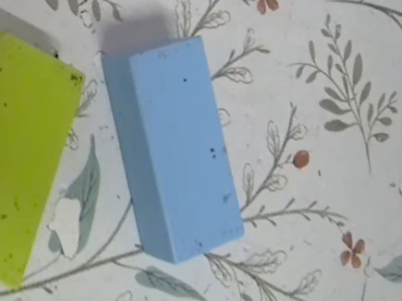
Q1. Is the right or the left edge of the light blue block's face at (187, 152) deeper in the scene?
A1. Right.

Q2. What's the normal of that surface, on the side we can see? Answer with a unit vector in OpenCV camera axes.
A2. [0.66, 0.05, -0.75]

